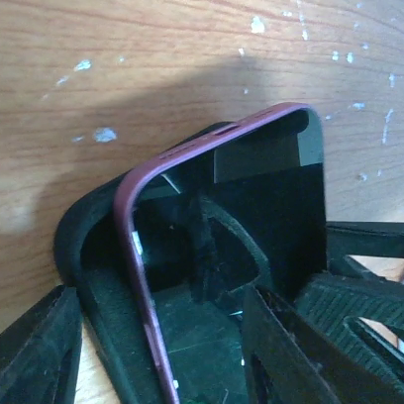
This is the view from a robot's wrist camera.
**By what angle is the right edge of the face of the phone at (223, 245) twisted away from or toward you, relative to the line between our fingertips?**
31° away.

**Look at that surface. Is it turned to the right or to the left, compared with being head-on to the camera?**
Right.

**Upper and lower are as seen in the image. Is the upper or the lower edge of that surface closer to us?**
Upper.

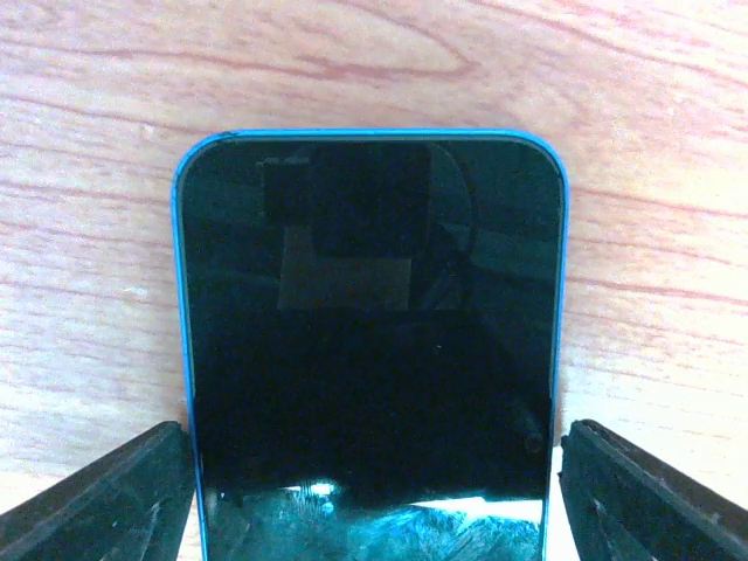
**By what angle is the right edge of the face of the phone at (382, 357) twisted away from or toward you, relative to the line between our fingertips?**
4° away.

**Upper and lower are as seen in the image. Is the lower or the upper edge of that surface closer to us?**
Upper.

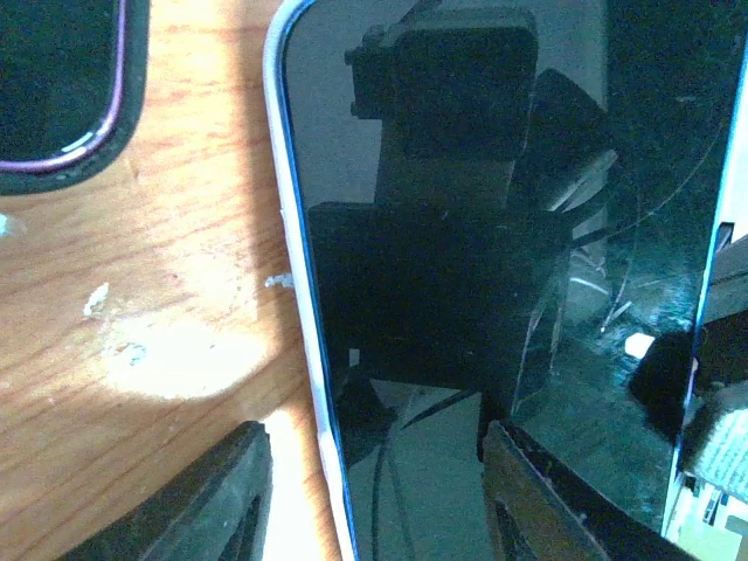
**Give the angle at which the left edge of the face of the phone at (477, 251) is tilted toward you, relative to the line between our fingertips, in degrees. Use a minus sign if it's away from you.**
-4

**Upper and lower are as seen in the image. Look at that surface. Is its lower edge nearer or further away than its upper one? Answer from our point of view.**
Further away.

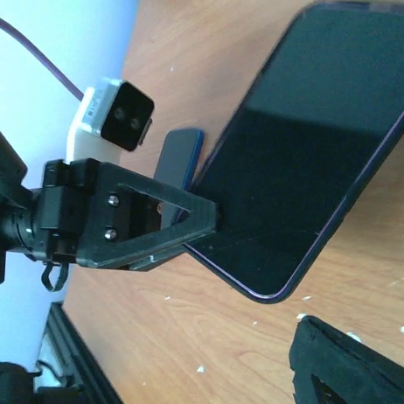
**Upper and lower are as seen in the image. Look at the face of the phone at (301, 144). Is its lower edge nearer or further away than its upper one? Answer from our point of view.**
Nearer.

